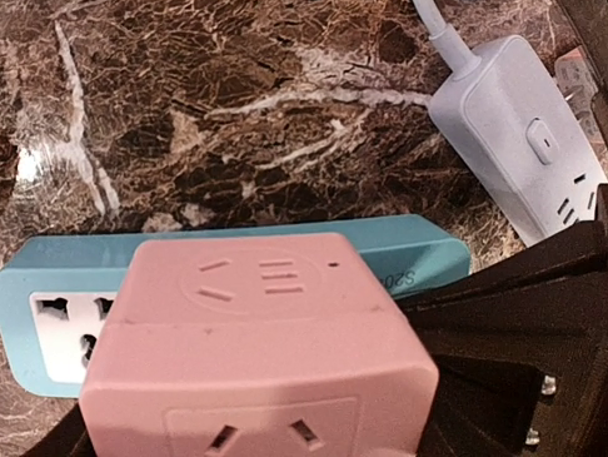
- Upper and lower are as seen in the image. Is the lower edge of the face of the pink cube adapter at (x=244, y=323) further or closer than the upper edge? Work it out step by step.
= Normal (right, down, forward): [0.03, -0.93, -0.37]
Result: closer
